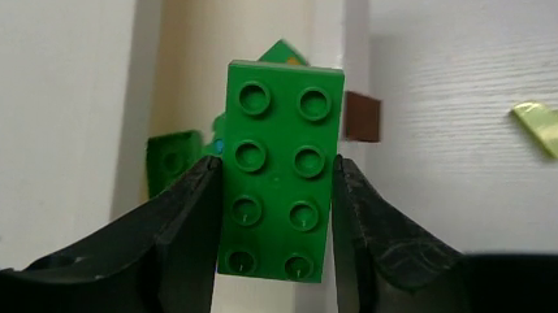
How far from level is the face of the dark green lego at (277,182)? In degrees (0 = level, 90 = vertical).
23°
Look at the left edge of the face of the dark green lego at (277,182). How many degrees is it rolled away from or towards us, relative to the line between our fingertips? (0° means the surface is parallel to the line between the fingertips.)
1° away
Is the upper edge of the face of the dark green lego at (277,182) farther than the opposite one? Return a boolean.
False
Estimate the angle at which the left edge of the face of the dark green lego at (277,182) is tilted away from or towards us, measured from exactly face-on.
4° away
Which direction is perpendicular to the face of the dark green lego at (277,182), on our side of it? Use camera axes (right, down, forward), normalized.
[-0.07, 0.26, -0.96]
